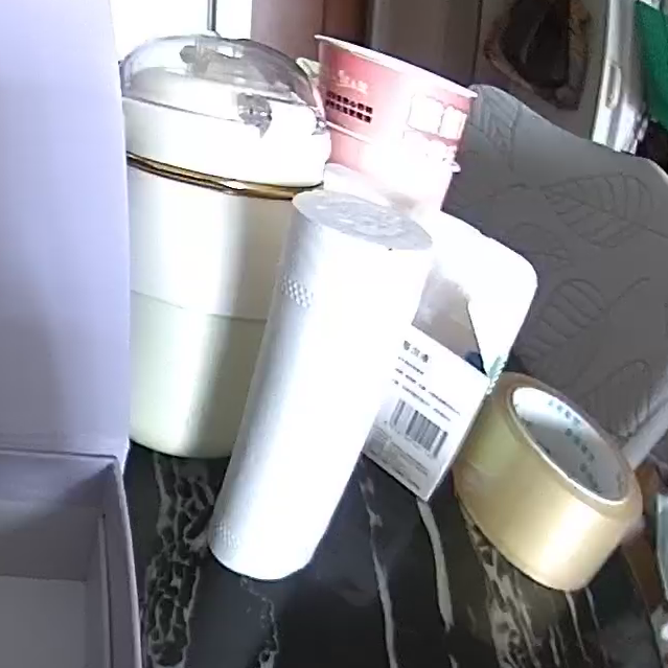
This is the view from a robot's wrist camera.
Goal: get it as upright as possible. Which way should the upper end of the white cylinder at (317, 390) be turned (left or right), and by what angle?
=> turn it right by 2 degrees
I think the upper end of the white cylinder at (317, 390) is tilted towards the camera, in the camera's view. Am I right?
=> yes
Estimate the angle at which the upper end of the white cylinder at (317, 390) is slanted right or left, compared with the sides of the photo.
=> right by 18 degrees
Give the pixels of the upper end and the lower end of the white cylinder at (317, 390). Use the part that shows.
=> (366, 199) and (247, 577)
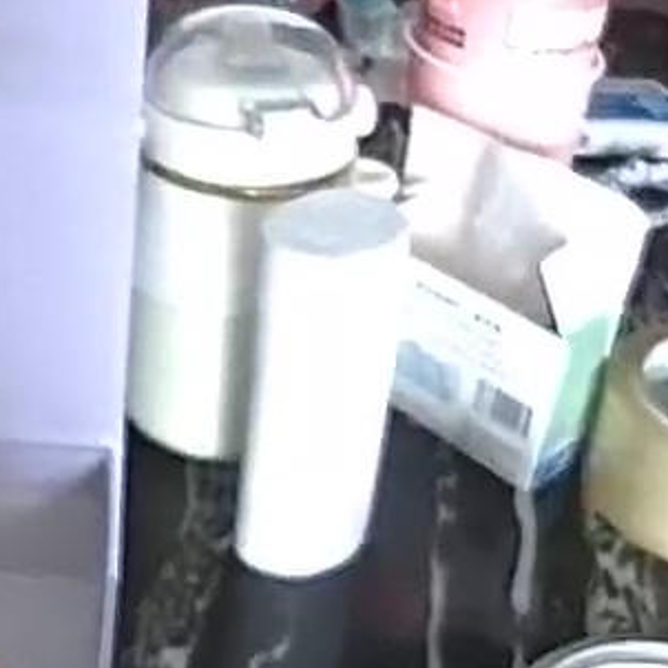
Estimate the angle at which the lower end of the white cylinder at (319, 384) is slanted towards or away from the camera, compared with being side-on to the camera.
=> away by 34 degrees
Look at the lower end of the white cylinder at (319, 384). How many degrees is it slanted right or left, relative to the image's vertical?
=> left by 8 degrees
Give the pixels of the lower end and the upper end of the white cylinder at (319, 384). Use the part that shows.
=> (291, 578) and (344, 189)
